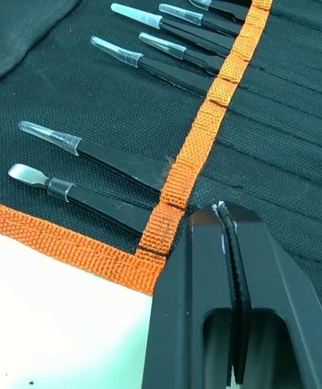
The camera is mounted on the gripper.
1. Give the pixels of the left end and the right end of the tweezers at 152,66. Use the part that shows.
90,41 and 209,89
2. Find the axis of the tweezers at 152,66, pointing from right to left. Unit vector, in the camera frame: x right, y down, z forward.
(-0.87, -0.43, 0.25)
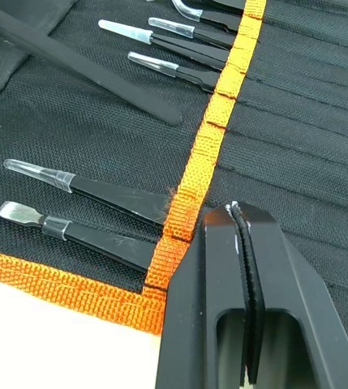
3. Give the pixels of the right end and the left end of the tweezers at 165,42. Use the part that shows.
226,61 and 98,22
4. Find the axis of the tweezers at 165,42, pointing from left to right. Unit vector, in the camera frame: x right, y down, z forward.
(0.93, 0.32, -0.15)
